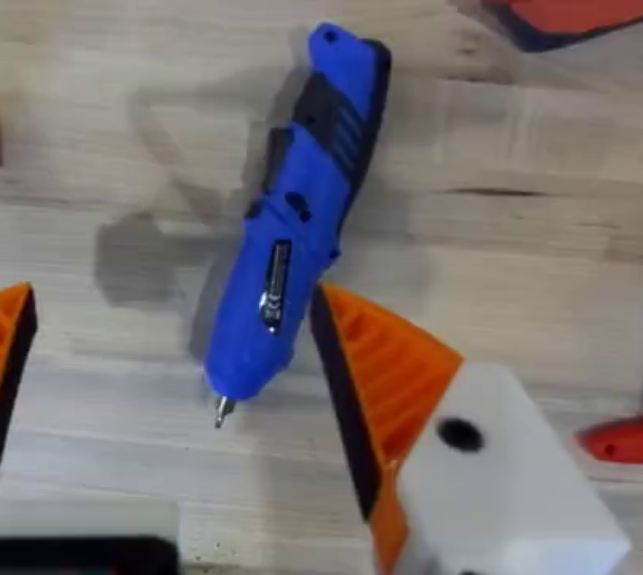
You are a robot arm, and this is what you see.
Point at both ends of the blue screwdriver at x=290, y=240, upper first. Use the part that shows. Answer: x=372, y=35 and x=216, y=427
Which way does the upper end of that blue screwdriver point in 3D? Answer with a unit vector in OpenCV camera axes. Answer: x=0.37, y=-0.92, z=-0.12
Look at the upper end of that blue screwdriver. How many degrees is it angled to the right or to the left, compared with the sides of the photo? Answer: 22° right
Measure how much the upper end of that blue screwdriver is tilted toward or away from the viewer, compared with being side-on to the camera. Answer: 4° toward
